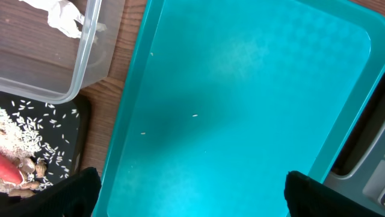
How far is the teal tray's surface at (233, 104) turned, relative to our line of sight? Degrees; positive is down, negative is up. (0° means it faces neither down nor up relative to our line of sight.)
12

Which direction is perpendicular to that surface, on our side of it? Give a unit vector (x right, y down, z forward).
(0.03, 0.23, -0.97)

